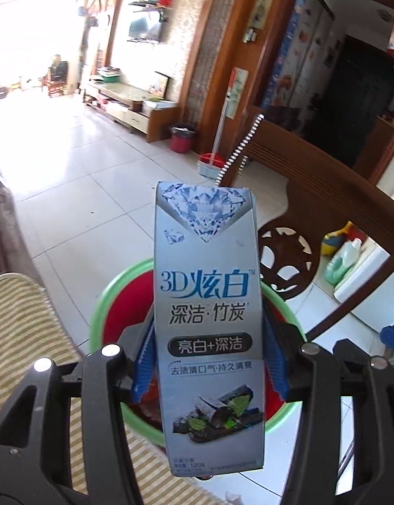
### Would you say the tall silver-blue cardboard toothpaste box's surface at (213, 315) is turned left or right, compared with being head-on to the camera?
right

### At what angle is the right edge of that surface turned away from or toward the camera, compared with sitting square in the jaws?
11 deg away from the camera

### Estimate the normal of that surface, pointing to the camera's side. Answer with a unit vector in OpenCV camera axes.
x=0.15, y=-0.17, z=-0.97

